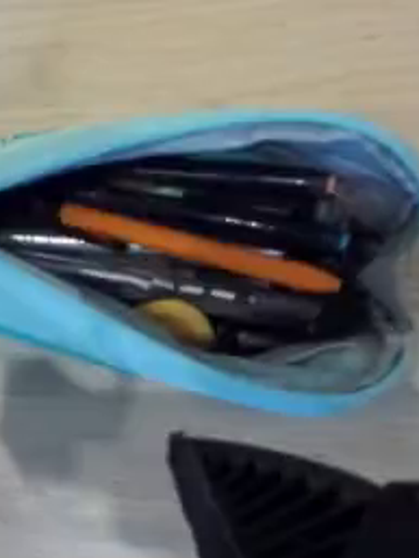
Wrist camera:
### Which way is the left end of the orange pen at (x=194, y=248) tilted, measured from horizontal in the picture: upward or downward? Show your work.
Ends: left (x=59, y=211); right (x=340, y=286)
Result: up

